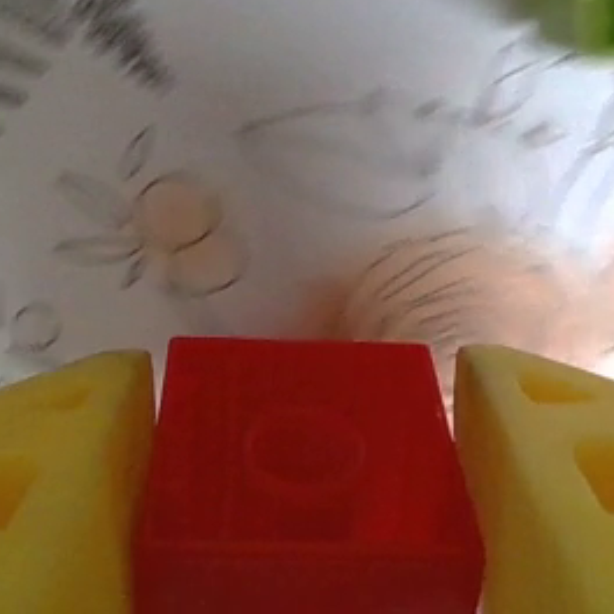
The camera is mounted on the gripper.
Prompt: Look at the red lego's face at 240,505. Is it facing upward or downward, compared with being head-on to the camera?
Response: Upward

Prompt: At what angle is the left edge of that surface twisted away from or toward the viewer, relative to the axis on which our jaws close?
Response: Toward the viewer by 5 degrees

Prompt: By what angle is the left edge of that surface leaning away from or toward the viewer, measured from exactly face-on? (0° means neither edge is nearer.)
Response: Toward the viewer by 3 degrees

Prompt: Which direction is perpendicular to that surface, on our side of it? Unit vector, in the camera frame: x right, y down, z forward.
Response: x=0.08, y=-0.74, z=-0.67

